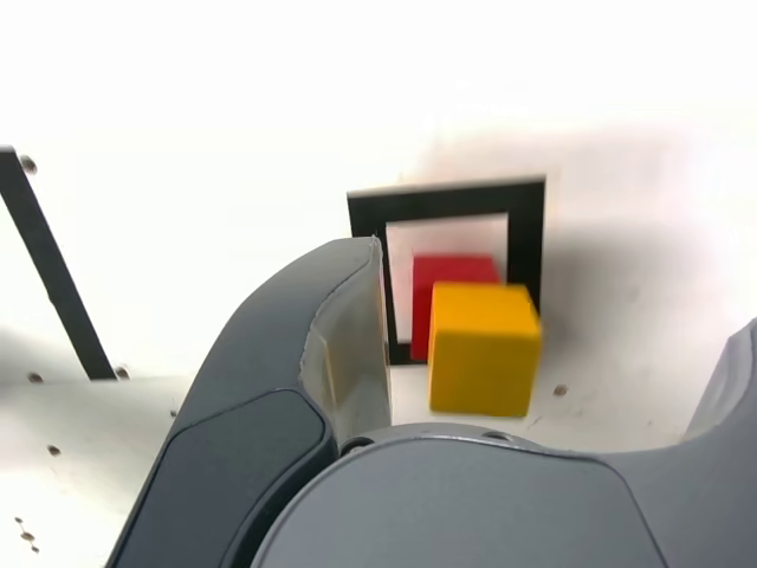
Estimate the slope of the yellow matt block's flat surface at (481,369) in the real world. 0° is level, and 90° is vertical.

2°.

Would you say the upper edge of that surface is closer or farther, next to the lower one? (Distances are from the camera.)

Closer.

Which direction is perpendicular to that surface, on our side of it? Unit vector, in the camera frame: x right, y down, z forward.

(-0.10, 0.40, -0.91)

